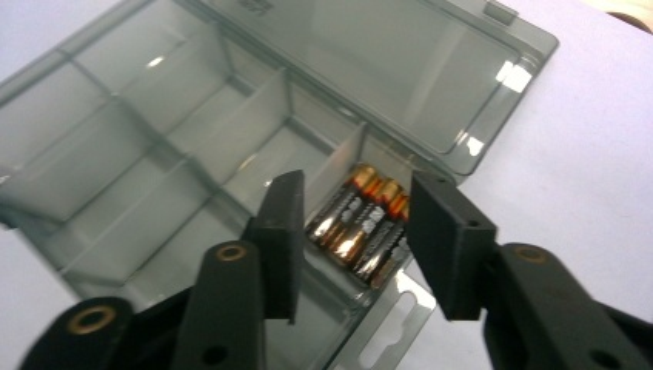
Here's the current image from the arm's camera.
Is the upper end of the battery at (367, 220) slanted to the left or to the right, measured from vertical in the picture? right
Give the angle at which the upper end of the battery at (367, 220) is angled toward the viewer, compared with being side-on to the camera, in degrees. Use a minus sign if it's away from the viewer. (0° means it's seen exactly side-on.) -13
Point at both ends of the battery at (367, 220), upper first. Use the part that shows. (396, 182) and (338, 258)
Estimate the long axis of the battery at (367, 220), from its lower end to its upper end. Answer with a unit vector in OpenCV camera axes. [0.62, -0.75, 0.23]
